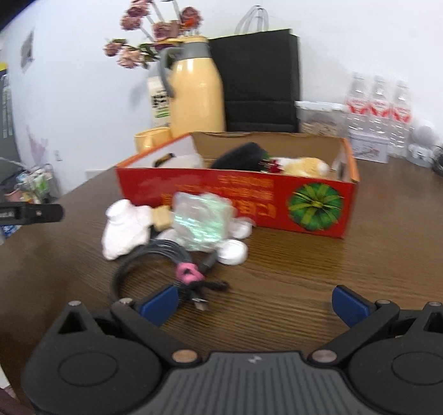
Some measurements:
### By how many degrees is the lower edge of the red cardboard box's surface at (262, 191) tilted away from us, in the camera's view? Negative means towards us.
27

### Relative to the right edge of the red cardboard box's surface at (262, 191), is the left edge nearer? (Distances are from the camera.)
no

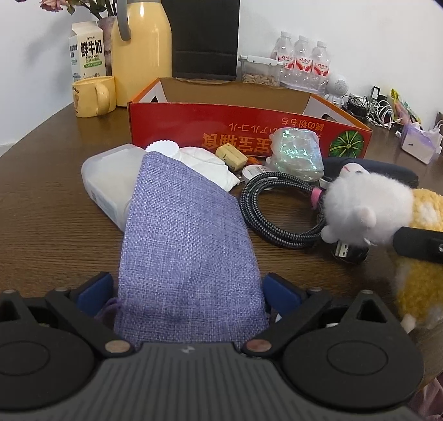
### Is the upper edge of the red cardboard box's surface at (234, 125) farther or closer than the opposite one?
closer

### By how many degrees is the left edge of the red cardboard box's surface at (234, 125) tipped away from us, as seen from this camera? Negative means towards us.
-7

